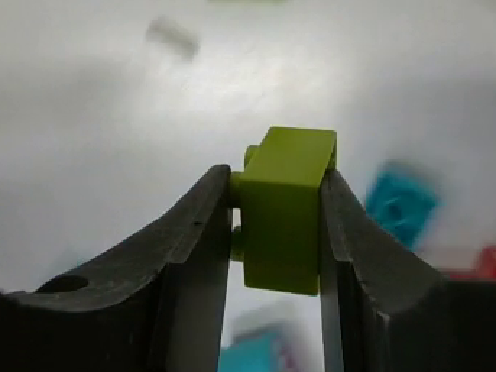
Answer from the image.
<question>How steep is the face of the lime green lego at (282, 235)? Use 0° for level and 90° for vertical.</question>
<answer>11 degrees</answer>
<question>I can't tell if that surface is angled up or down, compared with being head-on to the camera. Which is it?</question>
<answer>Down</answer>
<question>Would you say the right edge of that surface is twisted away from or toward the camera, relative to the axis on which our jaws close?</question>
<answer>Toward the camera</answer>
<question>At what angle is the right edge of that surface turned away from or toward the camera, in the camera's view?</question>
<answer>Toward the camera by 12 degrees</answer>
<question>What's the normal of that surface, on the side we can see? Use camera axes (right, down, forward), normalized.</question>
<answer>(-0.24, 0.42, -0.88)</answer>
